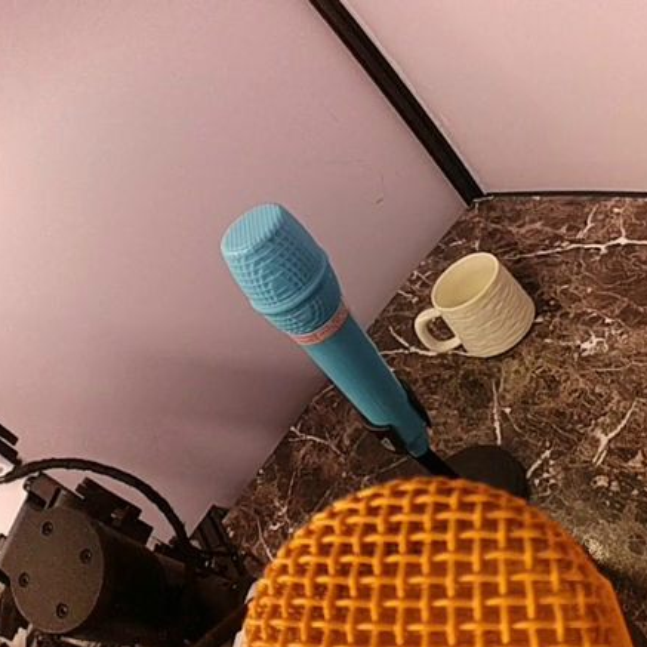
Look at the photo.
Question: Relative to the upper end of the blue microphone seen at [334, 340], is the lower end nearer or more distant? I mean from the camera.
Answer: more distant

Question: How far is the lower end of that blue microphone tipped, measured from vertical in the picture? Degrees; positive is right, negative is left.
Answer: 38

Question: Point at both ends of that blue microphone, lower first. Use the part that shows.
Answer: [432, 459] and [240, 217]

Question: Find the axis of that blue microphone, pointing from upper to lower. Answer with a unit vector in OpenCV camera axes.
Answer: (0.46, 0.58, 0.67)

